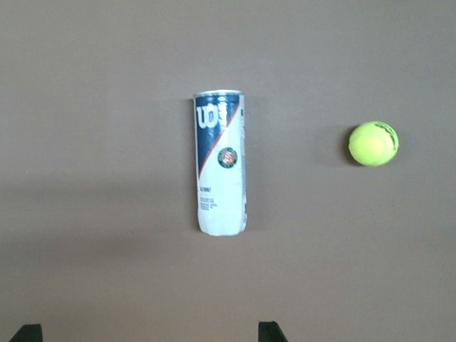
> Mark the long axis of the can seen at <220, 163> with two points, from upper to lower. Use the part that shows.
<222, 89> and <219, 235>
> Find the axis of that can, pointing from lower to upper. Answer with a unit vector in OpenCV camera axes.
x=0.02, y=-0.99, z=-0.11
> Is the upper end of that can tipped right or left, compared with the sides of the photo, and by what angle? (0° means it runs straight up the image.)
right by 1 degree
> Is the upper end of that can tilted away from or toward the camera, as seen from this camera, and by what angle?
toward the camera by 5 degrees
